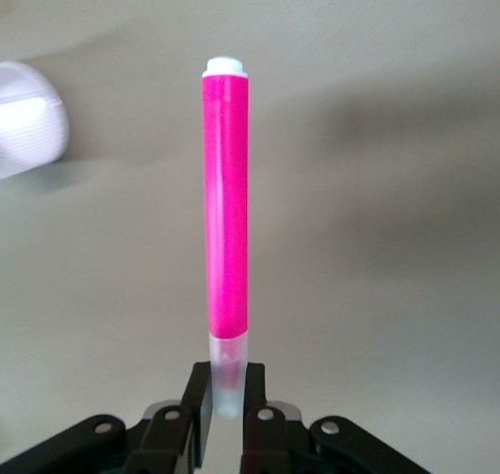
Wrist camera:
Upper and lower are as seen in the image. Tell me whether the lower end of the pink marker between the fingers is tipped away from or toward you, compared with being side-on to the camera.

Away.

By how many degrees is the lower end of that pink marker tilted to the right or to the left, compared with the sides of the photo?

1° right.

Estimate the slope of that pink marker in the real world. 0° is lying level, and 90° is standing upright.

7°.

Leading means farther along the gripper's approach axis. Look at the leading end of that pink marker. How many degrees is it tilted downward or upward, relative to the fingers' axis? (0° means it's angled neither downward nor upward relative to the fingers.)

74° down.

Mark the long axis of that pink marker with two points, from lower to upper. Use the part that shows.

(x=230, y=418) and (x=224, y=57)

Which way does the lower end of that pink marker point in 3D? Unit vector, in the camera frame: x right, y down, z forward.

[-0.01, 0.94, 0.35]

